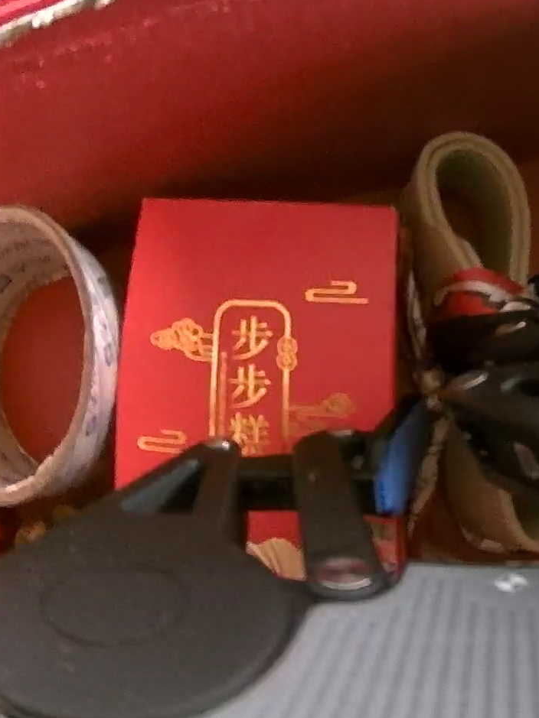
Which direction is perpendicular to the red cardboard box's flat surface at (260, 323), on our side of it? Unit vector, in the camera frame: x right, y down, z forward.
x=-0.13, y=-0.11, z=-0.98

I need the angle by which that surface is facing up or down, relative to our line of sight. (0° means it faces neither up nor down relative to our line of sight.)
Up by 10°

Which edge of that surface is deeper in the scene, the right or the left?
The left edge

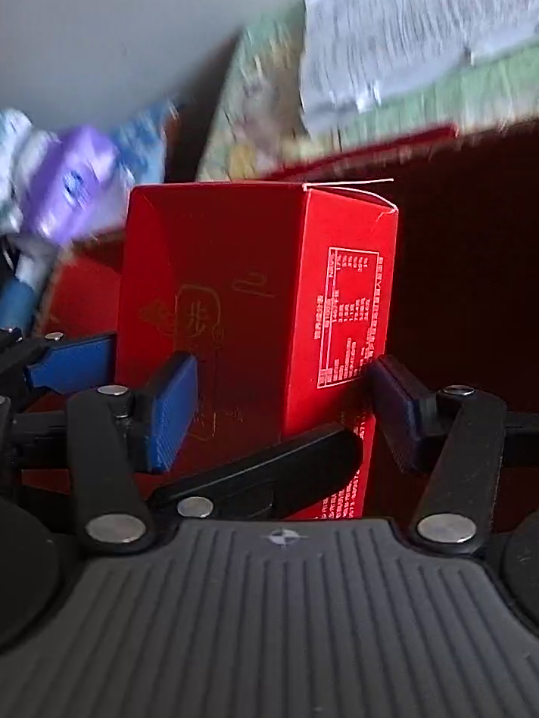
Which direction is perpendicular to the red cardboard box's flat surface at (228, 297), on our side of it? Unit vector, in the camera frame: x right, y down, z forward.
x=-0.66, y=0.04, z=-0.75

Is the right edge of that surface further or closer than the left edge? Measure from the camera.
Closer

